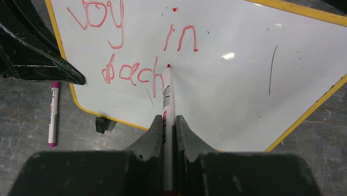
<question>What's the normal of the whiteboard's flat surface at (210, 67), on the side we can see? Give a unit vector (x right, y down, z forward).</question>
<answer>x=-0.21, y=0.64, z=-0.73</answer>
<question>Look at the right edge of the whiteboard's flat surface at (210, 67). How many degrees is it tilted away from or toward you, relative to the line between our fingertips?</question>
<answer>toward by 12°</answer>
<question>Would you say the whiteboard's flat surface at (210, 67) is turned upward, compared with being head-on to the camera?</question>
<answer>no</answer>
